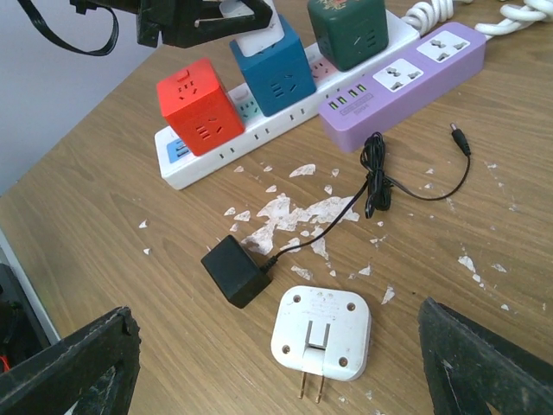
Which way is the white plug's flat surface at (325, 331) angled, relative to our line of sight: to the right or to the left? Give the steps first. Normal (right, down, forward): (-0.34, -0.50, -0.80)
Result: To the left.
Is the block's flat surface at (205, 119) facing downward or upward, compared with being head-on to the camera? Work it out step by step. Normal (right, down, forward): (0.34, 0.72, -0.60)
Result: Downward.
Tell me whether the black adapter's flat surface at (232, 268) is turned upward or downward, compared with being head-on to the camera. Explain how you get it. Normal (right, down, forward): (-0.33, -0.50, -0.80)
Result: Upward.
